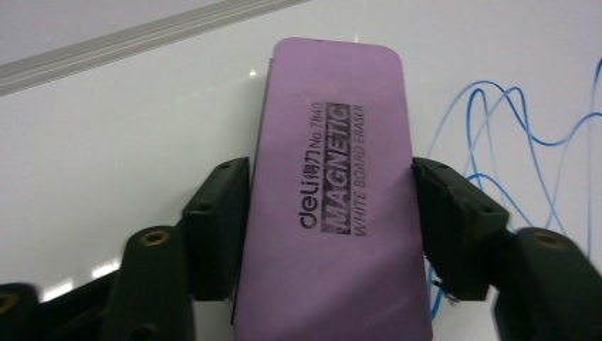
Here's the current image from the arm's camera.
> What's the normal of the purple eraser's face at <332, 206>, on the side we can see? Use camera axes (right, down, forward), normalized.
(0.06, -0.38, -0.92)
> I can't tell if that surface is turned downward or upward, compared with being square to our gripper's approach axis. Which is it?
Upward.
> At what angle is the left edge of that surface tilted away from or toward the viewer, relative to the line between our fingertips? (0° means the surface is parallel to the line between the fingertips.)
3 degrees toward the viewer.
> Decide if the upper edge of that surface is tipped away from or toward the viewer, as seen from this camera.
Away from the viewer.
